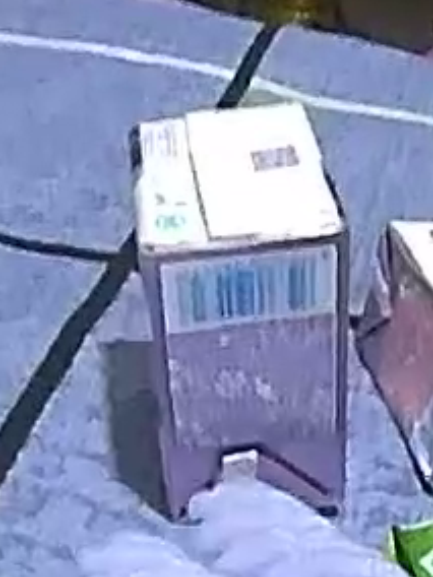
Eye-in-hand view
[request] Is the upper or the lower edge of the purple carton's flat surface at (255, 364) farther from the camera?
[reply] Lower.
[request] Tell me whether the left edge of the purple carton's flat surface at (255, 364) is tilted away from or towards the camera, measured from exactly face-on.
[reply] Towards.
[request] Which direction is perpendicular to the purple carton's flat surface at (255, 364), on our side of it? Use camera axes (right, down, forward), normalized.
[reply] x=0.14, y=0.56, z=-0.81
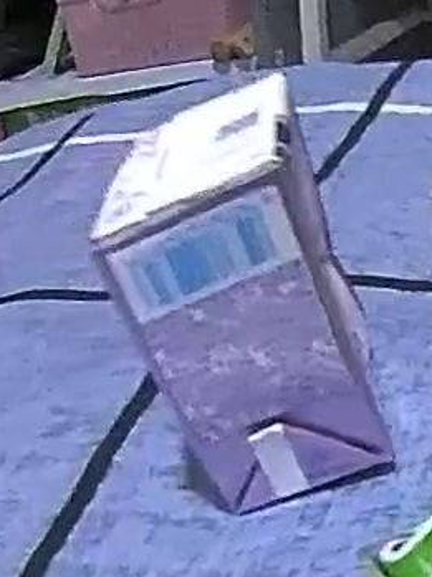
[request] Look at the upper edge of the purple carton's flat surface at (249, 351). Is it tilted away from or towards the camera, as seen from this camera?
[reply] Towards.
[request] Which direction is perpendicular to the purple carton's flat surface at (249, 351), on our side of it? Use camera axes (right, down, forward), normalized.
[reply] x=0.01, y=0.48, z=-0.88
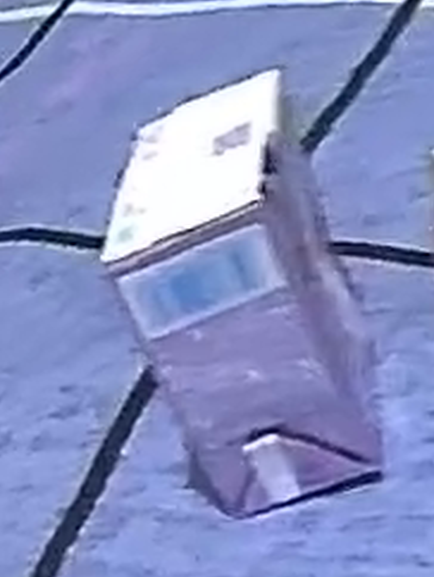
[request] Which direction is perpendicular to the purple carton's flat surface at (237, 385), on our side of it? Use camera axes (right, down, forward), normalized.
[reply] x=0.00, y=0.58, z=-0.82
